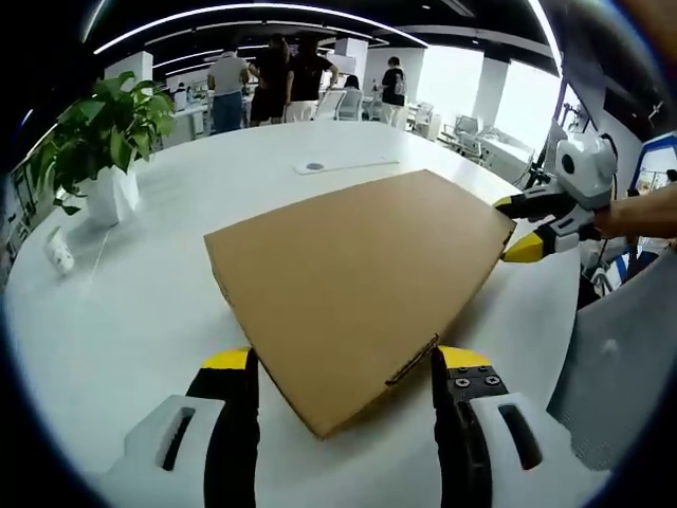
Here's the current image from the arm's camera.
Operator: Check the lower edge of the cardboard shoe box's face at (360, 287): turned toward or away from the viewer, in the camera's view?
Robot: Toward
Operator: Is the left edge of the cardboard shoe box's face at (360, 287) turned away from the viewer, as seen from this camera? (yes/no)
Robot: No
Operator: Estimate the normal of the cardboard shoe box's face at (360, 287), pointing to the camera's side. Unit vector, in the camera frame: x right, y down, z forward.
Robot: x=0.09, y=-0.70, z=-0.70
